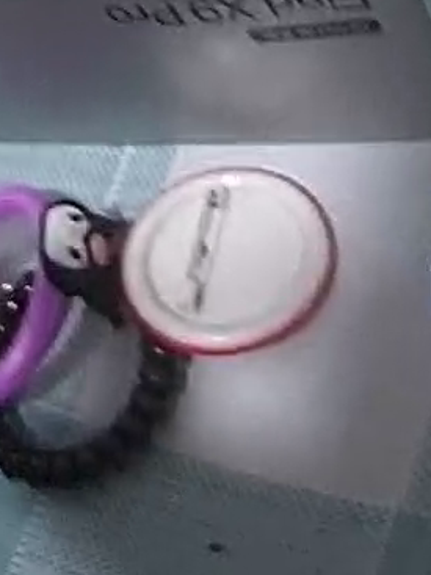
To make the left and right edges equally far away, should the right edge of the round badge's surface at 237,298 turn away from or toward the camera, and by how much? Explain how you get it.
Normal (right, down, forward): x=-0.12, y=-0.46, z=-0.88
Result: turn it 7 deg away from the camera
